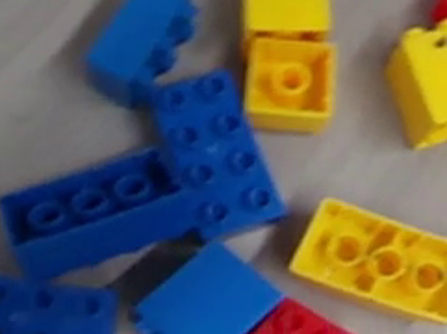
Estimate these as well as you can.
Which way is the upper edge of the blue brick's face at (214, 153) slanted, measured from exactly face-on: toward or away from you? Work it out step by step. Normal (right, down, forward): [0.09, -0.29, -0.95]
Result: Away.
